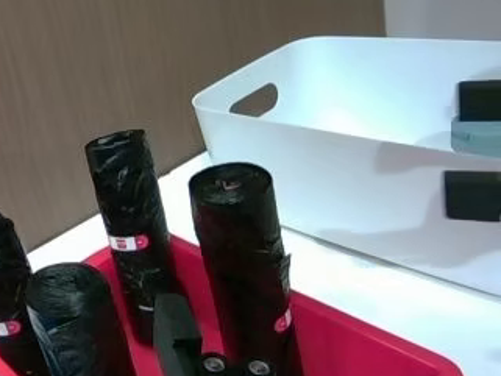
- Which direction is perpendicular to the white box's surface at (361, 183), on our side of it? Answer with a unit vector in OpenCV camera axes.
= (-0.62, 0.53, -0.58)
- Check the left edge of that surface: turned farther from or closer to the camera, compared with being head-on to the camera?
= farther from the camera
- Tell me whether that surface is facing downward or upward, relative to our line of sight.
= downward
